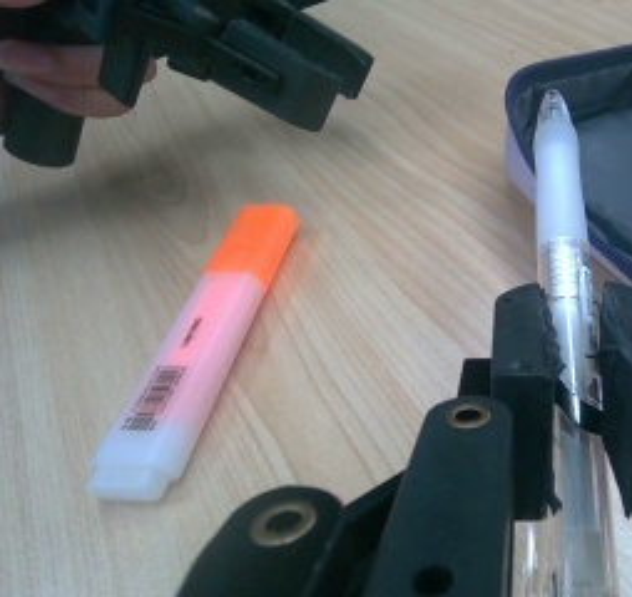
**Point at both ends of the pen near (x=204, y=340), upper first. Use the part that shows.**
(x=278, y=203) and (x=118, y=501)

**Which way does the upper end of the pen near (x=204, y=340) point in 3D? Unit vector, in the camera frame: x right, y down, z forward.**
x=0.29, y=-0.77, z=0.57

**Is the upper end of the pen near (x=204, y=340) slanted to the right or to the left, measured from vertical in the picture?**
To the right.

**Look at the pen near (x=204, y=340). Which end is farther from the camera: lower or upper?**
The upper end.

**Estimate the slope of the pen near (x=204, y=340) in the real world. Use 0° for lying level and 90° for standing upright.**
1 degree.

